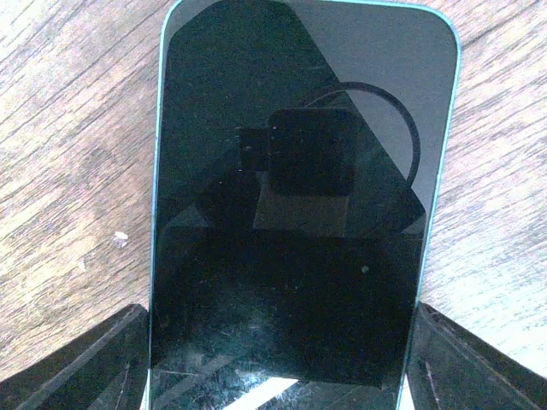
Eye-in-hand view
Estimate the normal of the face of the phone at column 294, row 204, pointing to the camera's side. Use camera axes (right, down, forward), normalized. (-0.04, 0.15, -0.99)
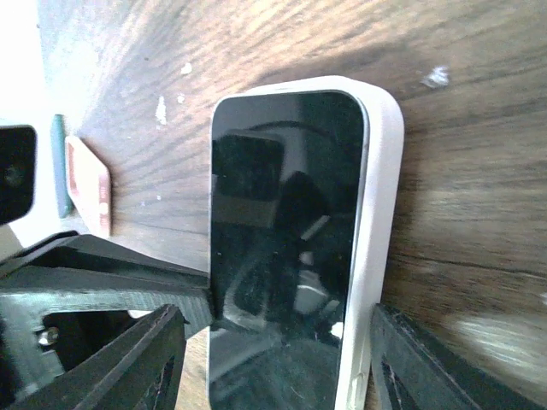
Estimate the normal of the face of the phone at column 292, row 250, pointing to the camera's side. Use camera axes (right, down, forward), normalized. (-0.74, 0.10, -0.67)
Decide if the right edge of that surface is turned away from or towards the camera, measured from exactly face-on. Towards.
